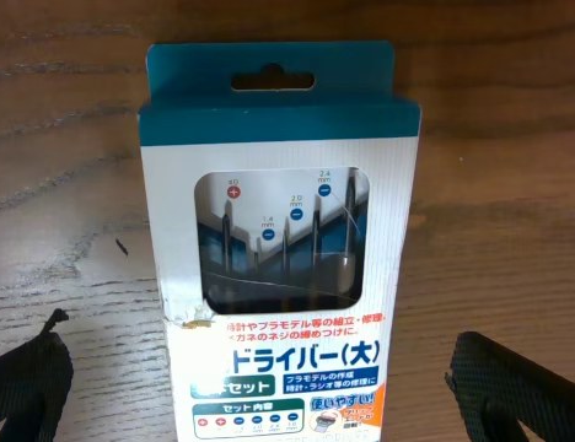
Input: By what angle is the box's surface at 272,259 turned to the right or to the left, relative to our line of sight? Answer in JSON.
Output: {"direction": "right", "degrees": 8}
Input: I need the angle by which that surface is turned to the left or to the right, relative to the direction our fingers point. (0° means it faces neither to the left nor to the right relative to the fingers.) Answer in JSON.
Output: {"direction": "right", "degrees": 6}
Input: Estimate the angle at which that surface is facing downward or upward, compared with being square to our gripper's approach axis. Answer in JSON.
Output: {"direction": "up", "degrees": 5}
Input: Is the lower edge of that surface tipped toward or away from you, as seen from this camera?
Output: away
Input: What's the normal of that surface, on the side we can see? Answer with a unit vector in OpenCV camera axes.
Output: (0.16, 0.33, -0.93)
